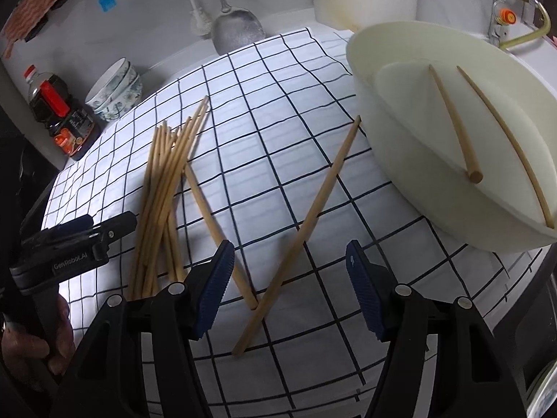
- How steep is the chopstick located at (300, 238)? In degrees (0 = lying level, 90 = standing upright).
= 1°.
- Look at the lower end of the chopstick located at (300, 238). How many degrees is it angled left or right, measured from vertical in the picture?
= 27° left.
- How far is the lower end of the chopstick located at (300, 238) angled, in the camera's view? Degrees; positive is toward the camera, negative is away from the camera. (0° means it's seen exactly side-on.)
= 21
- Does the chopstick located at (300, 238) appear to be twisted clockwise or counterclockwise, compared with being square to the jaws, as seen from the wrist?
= Clockwise.
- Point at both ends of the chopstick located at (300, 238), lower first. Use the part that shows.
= (235, 355) and (359, 116)
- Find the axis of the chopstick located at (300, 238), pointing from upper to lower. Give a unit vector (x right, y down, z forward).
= (-0.48, 0.82, -0.31)
